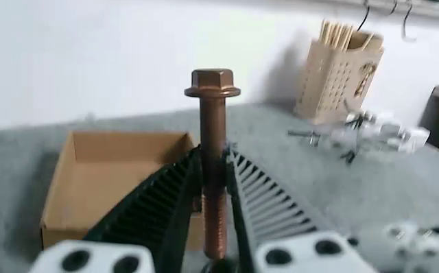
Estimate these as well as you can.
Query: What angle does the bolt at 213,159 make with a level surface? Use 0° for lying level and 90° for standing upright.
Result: 75°.
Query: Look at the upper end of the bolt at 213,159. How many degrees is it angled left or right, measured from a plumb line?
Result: 10° left.
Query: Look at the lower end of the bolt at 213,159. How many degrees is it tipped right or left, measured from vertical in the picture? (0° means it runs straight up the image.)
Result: 1° right.
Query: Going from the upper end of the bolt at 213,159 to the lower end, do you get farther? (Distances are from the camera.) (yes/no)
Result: Yes.
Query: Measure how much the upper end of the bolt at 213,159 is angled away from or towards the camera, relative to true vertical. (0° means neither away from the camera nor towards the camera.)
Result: 11° away from the camera.
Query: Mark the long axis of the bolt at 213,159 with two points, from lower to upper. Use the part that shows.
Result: 214,259 and 212,69
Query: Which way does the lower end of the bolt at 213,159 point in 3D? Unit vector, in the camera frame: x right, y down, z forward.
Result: [0.01, 0.96, 0.29]
